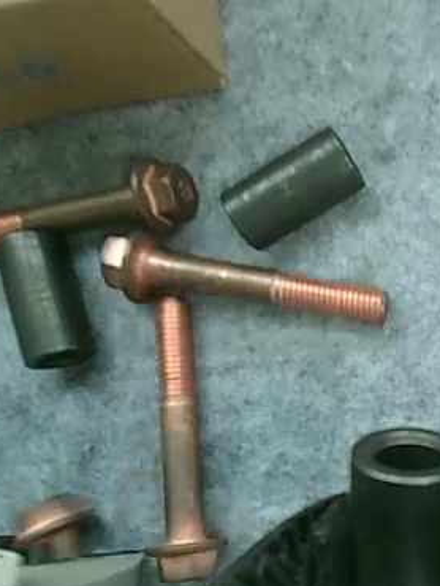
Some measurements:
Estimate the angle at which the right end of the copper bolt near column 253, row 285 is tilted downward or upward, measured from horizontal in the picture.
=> 9 degrees downward
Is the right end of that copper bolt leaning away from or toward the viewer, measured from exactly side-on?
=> Toward the viewer
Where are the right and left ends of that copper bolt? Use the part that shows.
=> column 387, row 306 and column 101, row 261
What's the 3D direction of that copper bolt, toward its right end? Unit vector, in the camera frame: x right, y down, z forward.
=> (0.91, 0.13, -0.38)
